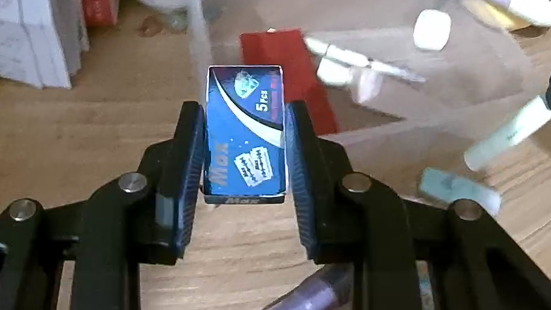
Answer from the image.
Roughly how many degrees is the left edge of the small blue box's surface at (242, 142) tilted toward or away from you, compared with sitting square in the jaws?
6° away from me

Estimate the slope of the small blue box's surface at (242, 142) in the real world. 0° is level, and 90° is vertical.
16°

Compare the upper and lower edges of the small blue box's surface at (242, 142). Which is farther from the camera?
The upper edge

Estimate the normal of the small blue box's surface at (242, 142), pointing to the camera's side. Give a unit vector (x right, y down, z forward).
x=-0.01, y=-0.26, z=-0.96

